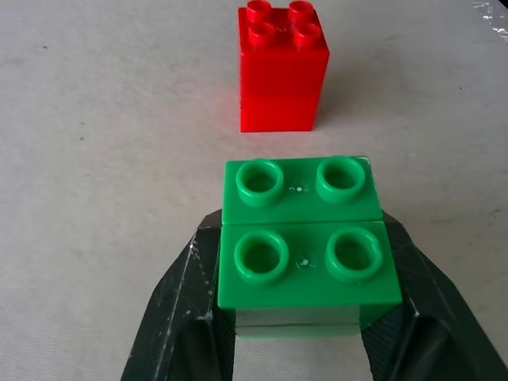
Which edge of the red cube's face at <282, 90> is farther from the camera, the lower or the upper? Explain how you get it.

Normal (right, down, forward): (0.05, 0.83, -0.56)
Result: Lower.

